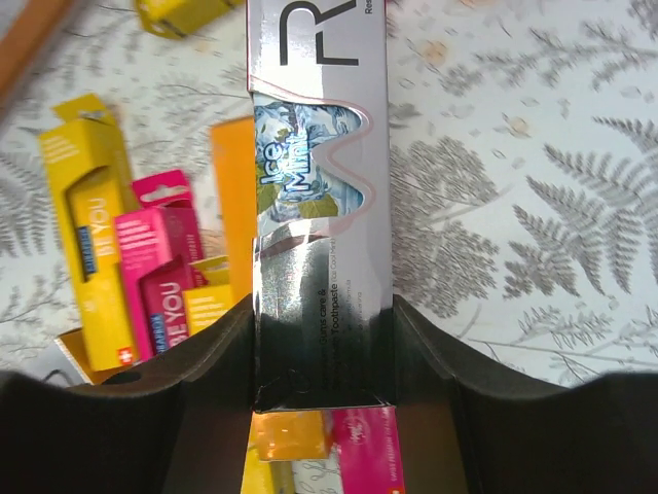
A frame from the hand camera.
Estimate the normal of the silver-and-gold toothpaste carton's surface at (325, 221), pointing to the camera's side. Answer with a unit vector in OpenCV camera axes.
x=0.05, y=-0.10, z=-0.99
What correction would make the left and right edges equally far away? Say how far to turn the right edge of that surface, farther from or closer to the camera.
turn it closer to the camera by 2 degrees
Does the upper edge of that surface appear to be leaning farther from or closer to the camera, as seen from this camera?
farther
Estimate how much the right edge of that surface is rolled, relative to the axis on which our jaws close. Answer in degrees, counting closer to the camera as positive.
-3
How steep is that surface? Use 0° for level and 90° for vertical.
16 degrees
